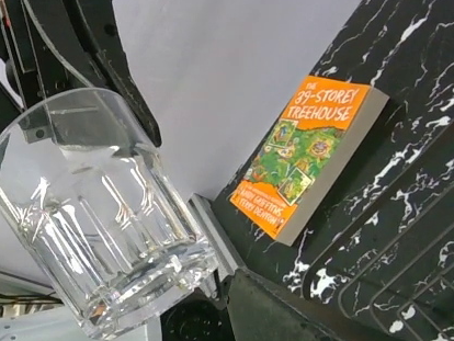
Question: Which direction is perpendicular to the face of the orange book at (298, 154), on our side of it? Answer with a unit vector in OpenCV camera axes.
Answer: (-0.77, -0.39, -0.51)

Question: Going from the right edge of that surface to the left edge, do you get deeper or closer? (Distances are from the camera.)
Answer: deeper

